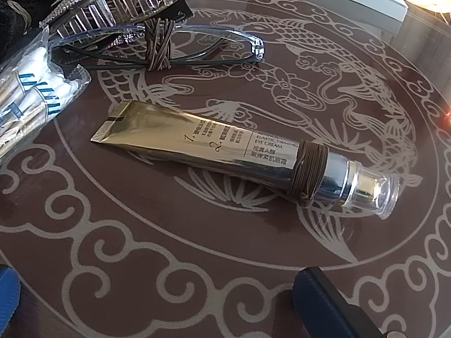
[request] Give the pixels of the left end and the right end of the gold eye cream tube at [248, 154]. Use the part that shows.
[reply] [97, 113] and [396, 202]
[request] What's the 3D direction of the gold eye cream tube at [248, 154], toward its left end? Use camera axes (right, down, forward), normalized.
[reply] x=-0.93, y=-0.29, z=0.22
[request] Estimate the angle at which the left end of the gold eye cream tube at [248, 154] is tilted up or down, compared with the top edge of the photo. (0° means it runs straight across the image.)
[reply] up by 17 deg
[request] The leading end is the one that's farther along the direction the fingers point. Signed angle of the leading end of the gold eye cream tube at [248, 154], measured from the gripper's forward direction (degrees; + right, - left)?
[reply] -61
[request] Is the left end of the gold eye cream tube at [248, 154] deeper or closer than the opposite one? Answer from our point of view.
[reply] deeper
